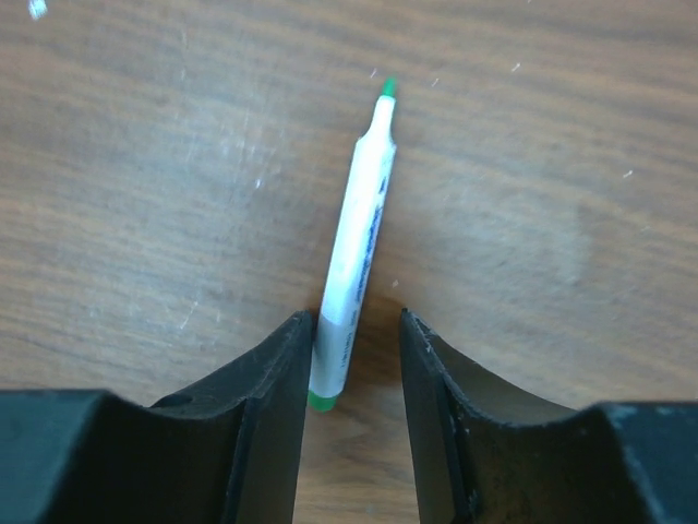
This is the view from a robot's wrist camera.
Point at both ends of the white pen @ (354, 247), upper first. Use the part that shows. (389, 77) and (319, 410)
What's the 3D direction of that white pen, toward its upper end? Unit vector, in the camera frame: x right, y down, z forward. [0.20, -0.97, -0.15]
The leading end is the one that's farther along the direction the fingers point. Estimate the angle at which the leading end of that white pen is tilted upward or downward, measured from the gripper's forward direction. 49 degrees up
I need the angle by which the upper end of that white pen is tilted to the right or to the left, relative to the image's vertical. 12 degrees right
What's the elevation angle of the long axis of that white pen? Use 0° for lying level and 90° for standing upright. 0 degrees
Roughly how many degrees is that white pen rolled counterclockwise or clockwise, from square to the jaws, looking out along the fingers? 15 degrees CW
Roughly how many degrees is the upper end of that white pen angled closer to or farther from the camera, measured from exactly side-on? 8 degrees closer
